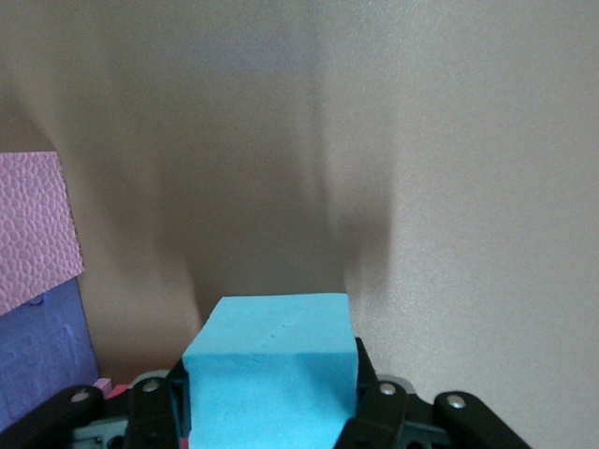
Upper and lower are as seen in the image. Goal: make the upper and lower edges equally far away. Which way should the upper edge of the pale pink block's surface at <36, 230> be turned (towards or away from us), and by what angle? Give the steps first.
Normal (right, down, forward): (0.99, -0.07, -0.11)
Result: Turn it towards us by 5 degrees.
